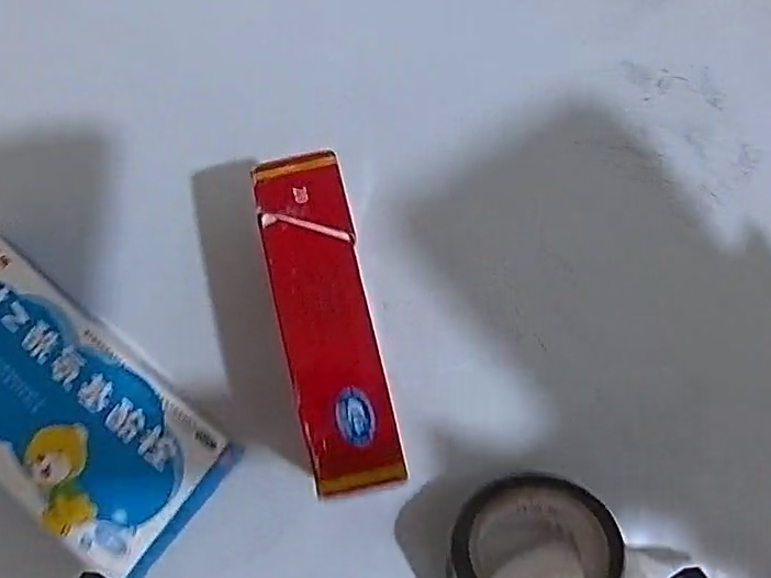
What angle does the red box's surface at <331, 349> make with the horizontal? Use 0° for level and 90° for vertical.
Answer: 6°
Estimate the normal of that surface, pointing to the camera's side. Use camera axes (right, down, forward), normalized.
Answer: x=0.20, y=-0.17, z=-0.96
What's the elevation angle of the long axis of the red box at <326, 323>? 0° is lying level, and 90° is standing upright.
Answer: 0°
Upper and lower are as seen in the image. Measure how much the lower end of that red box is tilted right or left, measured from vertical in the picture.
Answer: 11° right
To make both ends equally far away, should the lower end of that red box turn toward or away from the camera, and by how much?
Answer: turn it 7° away from the camera
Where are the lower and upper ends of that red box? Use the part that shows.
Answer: <359, 490> and <295, 156>
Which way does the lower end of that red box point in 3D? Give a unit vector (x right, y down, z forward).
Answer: x=0.19, y=0.97, z=-0.14
